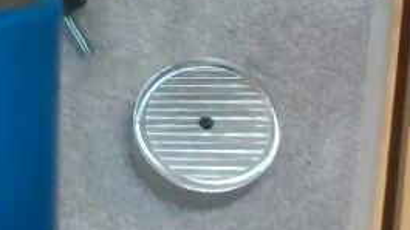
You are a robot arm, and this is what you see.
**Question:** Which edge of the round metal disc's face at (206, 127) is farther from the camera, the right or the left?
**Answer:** The right edge

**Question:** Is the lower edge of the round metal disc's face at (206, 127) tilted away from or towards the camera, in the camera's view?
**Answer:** Towards the camera

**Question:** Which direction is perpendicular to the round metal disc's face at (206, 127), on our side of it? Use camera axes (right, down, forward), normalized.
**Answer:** (0.13, -0.29, -0.95)

